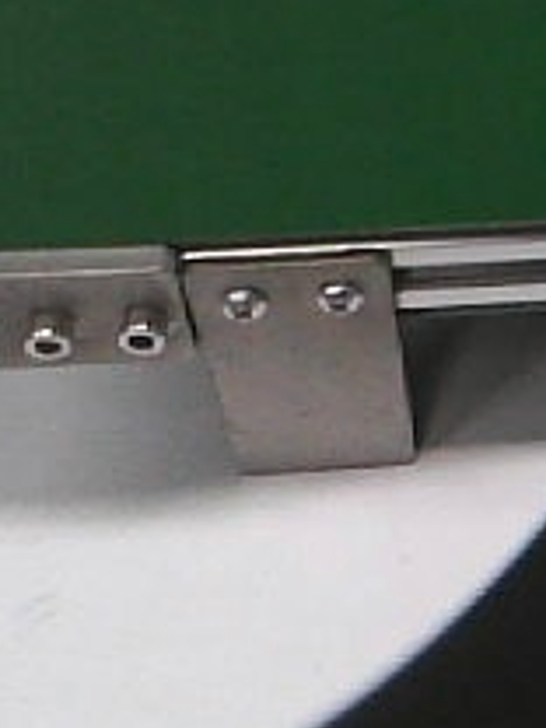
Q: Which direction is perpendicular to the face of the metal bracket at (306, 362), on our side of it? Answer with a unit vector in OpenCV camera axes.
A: [-0.05, 0.85, -0.53]
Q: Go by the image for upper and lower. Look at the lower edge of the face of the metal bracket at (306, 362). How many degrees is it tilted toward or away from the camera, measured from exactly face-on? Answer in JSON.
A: {"direction": "away", "degrees": 58}
